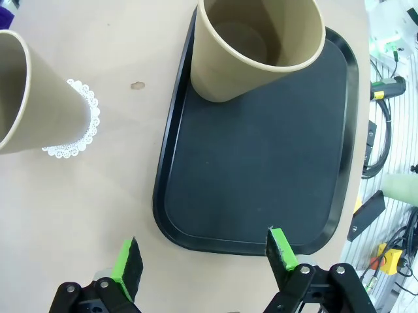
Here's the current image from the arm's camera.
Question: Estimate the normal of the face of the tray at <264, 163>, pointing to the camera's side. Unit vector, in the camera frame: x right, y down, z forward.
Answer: [0.18, 0.03, -0.98]

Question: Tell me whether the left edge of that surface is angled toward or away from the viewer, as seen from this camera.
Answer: toward

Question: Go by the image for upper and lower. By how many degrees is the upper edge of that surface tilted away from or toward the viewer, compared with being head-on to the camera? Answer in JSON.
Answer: {"direction": "toward", "degrees": 4}

